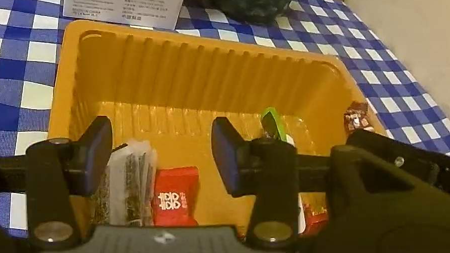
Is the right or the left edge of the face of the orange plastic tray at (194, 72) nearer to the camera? the left edge
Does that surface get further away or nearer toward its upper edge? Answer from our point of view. nearer
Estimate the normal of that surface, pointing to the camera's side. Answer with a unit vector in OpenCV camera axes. (0.30, 0.57, -0.76)
